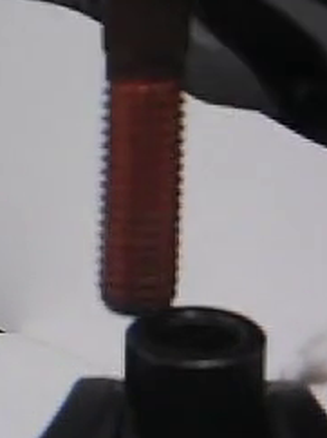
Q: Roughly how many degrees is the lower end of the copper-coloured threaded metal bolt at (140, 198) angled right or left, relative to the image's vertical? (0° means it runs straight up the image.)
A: 2 degrees left
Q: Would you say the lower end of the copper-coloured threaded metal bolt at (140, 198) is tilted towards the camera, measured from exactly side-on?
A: no
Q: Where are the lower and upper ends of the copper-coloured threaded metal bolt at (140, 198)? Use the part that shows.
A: (137, 315) and (143, 80)
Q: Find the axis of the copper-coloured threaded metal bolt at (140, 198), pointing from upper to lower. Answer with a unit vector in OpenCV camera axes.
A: (-0.03, 0.97, 0.23)
